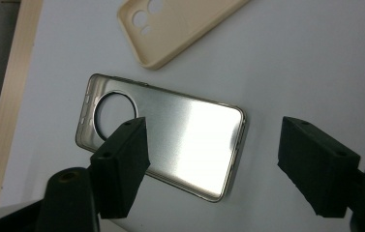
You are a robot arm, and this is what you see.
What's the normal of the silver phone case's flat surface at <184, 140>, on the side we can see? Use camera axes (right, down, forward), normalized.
(-0.44, -0.08, -0.89)
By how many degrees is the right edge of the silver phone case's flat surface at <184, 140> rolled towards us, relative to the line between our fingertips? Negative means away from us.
22
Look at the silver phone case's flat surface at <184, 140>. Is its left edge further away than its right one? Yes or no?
Yes.
